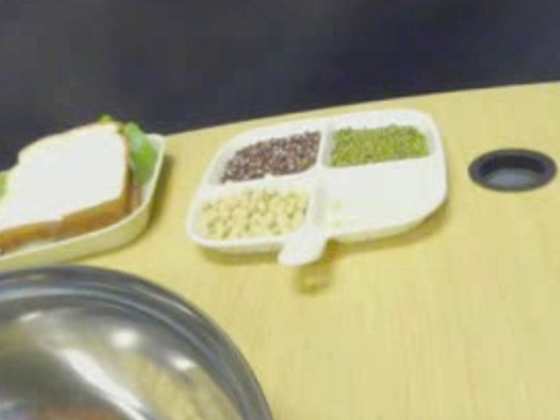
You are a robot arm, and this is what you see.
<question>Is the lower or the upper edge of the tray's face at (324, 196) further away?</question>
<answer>The upper edge</answer>
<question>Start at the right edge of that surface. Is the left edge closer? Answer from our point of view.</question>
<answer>Nope</answer>
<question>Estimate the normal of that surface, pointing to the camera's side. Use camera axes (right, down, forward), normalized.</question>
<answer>x=-0.26, y=-0.82, z=-0.51</answer>
